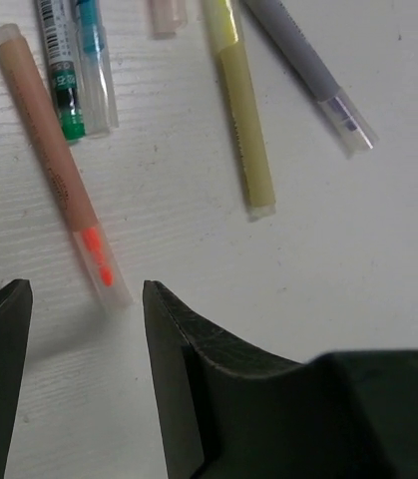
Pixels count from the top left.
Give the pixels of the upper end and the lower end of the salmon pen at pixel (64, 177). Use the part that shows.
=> (1, 26) and (119, 308)
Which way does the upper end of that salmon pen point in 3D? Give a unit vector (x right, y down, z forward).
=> [-0.31, -0.91, -0.28]
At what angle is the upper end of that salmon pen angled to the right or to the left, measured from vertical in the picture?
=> To the left by 23°
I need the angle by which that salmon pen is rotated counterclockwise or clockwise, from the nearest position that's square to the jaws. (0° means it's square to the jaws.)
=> Counterclockwise by 27°
